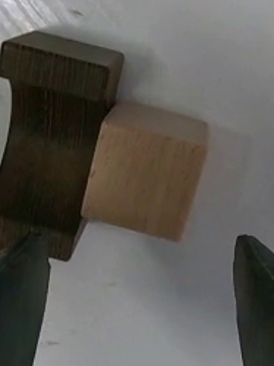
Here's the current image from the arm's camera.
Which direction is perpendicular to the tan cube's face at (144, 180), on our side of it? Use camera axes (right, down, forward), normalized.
(-0.09, 0.31, -0.95)
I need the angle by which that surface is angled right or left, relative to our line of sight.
Left by 5 degrees.
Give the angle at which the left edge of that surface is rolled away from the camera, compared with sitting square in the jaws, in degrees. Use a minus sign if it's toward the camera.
2
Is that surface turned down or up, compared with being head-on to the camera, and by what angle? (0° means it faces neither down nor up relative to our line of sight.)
Down by 18 degrees.
